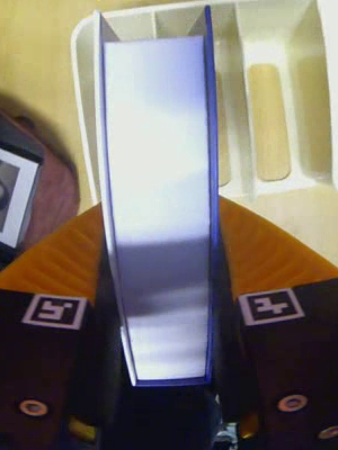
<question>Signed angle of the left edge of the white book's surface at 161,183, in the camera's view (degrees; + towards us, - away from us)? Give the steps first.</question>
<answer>Normal (right, down, forward): [0.03, 0.37, -0.93]
Result: 1</answer>
